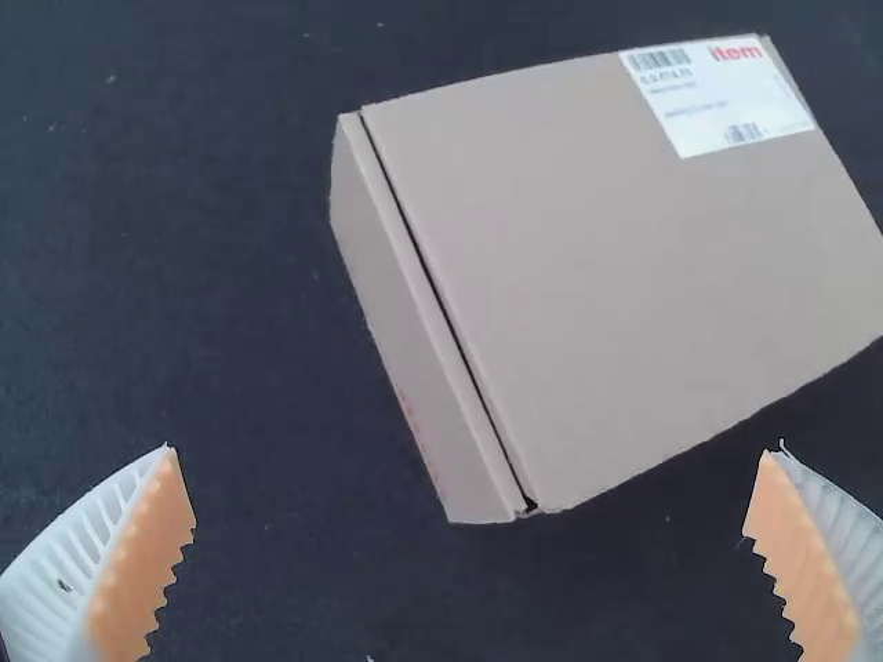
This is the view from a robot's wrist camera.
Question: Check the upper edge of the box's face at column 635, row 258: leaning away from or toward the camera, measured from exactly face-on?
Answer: Away

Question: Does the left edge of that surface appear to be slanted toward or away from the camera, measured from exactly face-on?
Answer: Toward

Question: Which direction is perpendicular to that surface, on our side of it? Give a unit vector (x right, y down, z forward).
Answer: (0.17, -0.25, -0.95)

